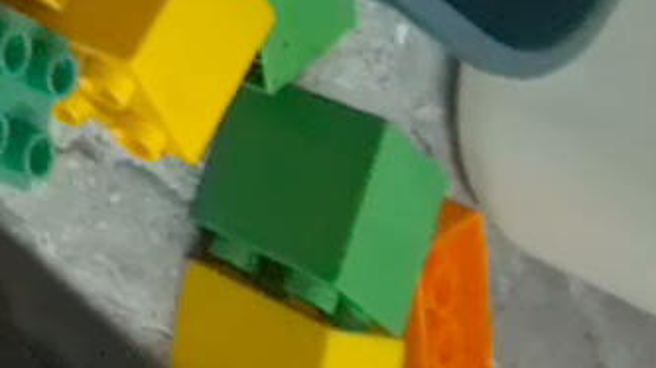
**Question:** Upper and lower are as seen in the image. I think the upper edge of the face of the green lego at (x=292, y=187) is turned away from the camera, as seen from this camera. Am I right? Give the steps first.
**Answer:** Normal (right, down, forward): (-0.31, -0.27, -0.91)
Result: yes

